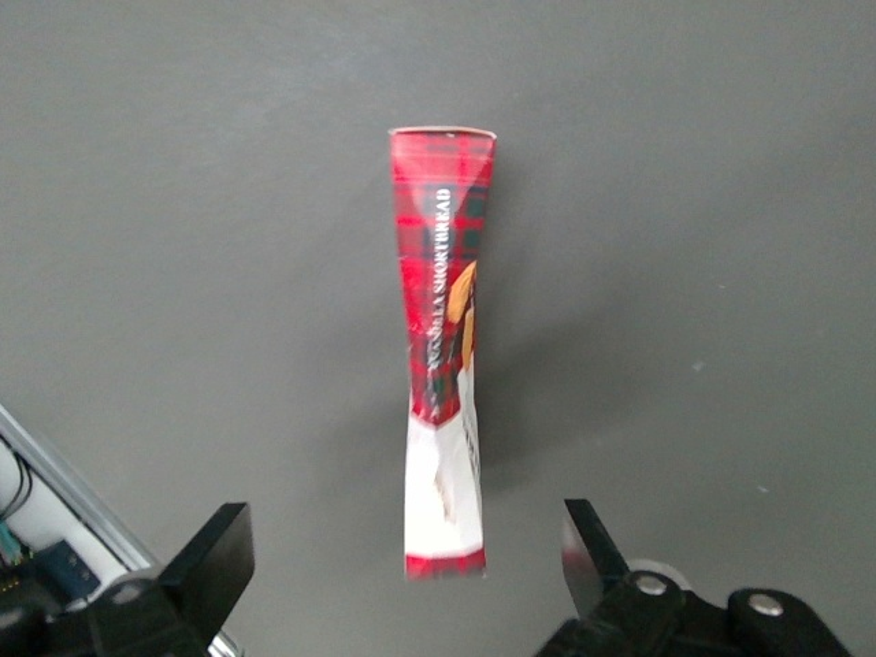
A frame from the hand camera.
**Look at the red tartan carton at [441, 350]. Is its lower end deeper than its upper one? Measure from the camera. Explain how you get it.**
Ends: lower [444, 578]; upper [437, 127]
Axis, upper to lower (right, down, forward): [0.02, 0.97, 0.26]
Result: yes

